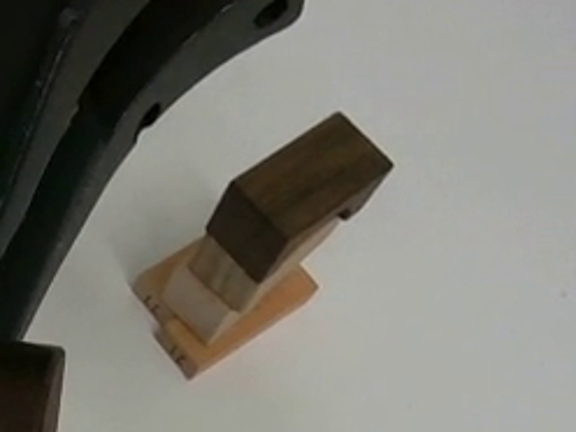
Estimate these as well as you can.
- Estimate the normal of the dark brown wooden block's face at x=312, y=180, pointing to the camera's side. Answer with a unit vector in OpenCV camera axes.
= x=0.37, y=-0.55, z=-0.75
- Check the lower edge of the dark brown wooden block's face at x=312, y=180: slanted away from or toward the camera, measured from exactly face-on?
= Toward the camera.
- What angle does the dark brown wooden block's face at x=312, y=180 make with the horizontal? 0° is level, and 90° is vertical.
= 1 deg.
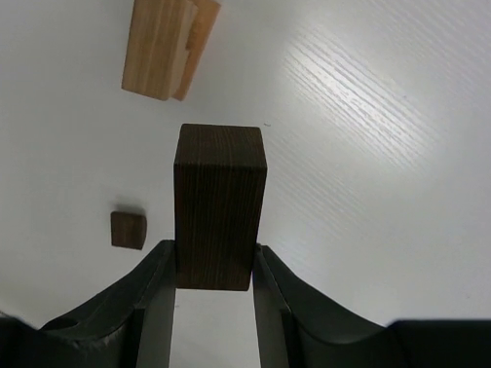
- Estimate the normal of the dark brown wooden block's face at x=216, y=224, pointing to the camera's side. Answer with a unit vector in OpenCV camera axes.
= x=0.07, y=0.55, z=-0.84
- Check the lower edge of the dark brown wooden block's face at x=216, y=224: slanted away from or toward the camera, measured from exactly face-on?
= Away from the camera.
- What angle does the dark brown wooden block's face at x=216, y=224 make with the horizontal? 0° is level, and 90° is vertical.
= 12 deg.
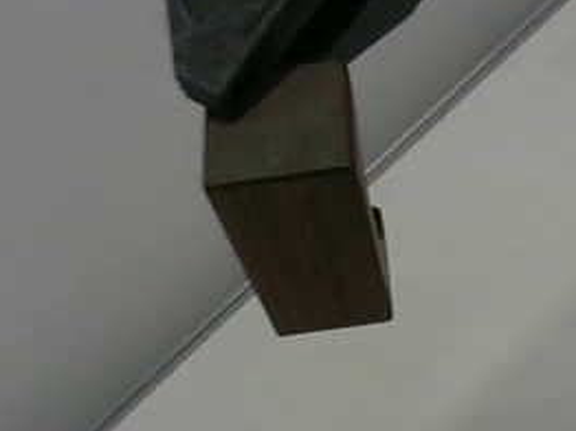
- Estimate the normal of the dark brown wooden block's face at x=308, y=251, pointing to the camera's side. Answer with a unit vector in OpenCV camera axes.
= x=0.02, y=0.76, z=-0.66
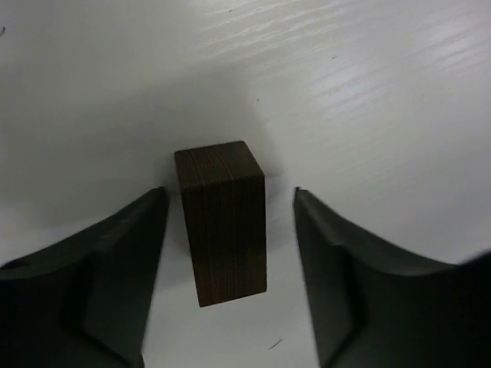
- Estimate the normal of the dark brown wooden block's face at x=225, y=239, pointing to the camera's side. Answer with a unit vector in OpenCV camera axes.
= x=0.25, y=0.53, z=-0.81
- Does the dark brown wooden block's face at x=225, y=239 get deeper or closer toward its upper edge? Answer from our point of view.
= Closer.
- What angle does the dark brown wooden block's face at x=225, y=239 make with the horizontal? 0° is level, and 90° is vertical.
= 1 deg.
